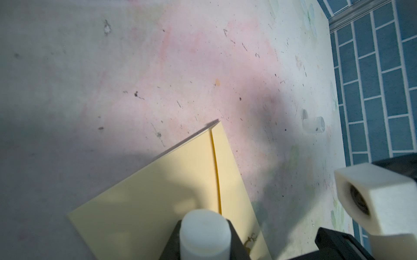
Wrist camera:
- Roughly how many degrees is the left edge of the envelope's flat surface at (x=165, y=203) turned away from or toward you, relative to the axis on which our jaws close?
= 36° toward
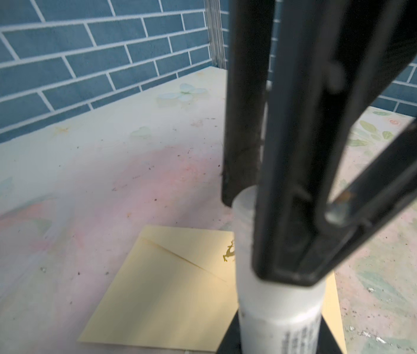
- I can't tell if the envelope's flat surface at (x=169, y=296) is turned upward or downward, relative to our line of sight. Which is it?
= up
